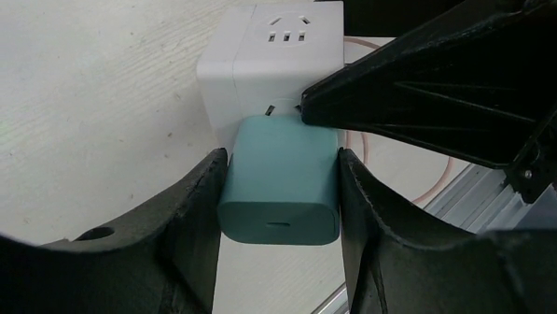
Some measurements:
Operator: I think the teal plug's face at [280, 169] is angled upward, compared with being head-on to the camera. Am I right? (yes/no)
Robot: Yes.
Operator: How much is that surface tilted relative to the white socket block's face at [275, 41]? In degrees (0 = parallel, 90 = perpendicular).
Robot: 4°.
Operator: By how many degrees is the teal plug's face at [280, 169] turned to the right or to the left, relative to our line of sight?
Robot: Left by 7°.
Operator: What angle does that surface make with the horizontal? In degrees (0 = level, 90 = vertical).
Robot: 51°.
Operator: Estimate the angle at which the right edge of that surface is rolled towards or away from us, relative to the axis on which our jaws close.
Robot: Towards by 4°.
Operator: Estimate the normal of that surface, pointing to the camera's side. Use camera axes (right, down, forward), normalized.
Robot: x=-0.10, y=-0.66, z=-0.74
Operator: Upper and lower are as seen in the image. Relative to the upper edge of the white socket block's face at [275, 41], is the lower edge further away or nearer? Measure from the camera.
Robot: Nearer.
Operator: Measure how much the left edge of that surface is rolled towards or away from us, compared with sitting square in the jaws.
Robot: Away by 6°.
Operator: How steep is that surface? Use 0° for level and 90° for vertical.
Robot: 51°.
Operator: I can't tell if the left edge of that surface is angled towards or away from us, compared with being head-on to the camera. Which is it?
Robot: Away.
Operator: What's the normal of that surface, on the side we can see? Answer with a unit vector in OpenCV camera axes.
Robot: x=-0.15, y=-0.63, z=-0.76
